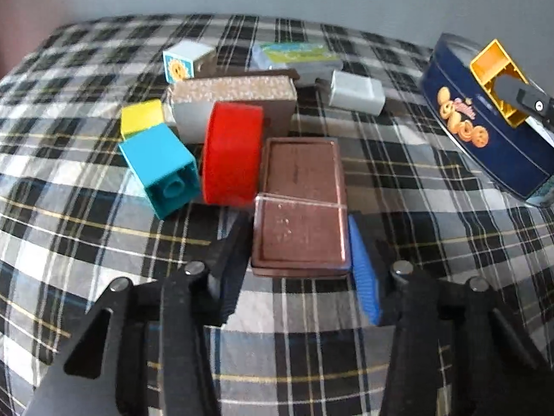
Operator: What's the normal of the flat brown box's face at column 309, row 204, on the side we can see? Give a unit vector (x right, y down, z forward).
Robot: [0.04, -0.44, -0.90]
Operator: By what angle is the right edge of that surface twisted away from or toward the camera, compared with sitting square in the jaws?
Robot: 6° away
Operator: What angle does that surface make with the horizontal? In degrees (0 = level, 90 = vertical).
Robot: 5°
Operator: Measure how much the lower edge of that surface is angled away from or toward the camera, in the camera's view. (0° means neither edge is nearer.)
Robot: 27° toward
